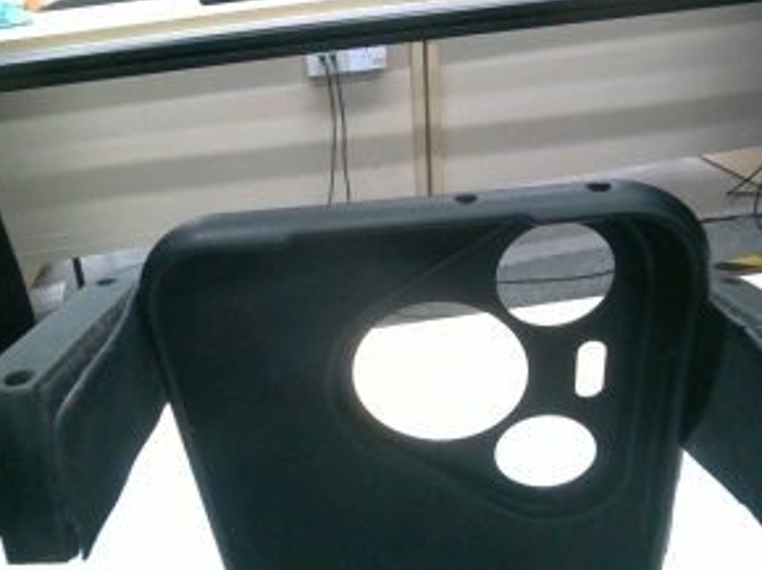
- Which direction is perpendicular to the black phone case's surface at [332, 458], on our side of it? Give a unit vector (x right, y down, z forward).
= (0.03, 0.35, -0.94)
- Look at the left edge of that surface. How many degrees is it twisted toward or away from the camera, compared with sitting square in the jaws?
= 1 degree away from the camera.
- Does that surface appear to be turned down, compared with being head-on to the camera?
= Yes.
